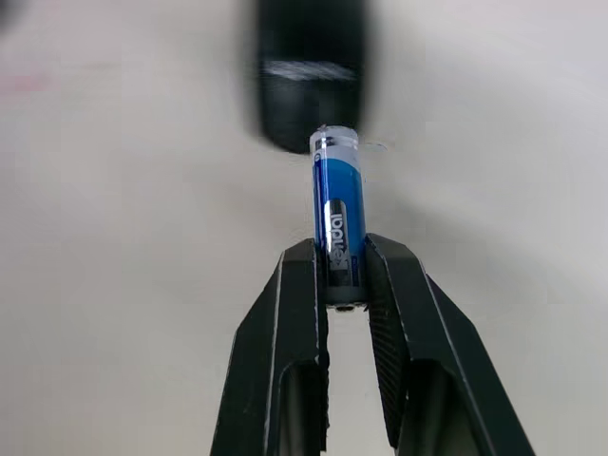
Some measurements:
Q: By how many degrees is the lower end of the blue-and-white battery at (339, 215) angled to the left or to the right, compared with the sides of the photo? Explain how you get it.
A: Ends: lower (345, 304); upper (332, 125)
Result: 4° to the right
